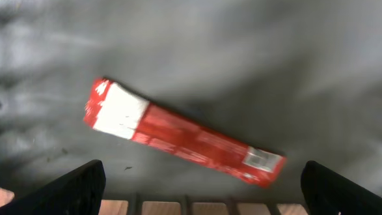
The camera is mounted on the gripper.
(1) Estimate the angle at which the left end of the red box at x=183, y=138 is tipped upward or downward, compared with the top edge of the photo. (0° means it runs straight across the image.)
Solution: 22° up.
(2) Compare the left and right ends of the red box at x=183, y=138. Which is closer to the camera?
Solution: Left.
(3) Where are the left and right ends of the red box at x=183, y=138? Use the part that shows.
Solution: x=85, y=98 and x=280, y=178
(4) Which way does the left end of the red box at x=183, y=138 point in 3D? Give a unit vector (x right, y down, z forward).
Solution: [-0.88, -0.41, -0.24]
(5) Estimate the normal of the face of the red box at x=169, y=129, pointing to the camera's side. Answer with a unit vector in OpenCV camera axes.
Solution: [0.09, 0.32, -0.94]
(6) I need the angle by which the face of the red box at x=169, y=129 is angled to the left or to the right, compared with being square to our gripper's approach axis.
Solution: 8° right.
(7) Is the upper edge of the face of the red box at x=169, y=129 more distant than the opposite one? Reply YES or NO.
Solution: NO
